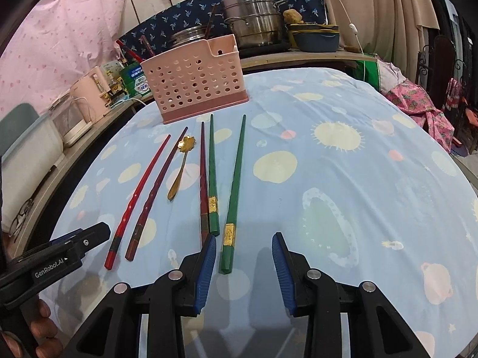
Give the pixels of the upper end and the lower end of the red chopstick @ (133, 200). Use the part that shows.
(169, 134) and (107, 269)
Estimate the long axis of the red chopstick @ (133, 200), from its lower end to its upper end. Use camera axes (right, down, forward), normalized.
[0.05, -0.69, 0.72]
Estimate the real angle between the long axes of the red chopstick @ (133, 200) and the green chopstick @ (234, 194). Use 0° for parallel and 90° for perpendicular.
2 degrees
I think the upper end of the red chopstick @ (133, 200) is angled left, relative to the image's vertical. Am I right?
no
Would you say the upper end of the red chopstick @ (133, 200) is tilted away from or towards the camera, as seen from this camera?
away
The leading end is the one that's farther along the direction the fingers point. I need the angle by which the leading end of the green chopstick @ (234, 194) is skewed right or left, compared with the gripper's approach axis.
4 degrees right
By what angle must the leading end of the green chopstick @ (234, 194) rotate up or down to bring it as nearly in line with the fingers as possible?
turn it 33 degrees down
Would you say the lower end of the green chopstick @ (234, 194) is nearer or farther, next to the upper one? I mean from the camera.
nearer
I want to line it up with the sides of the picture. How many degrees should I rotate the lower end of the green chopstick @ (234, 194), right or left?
turn it 7 degrees right
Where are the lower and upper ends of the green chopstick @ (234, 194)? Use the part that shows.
(225, 274) and (244, 114)
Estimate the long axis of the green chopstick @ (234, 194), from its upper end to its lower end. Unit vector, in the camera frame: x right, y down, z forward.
[-0.08, 0.69, -0.72]
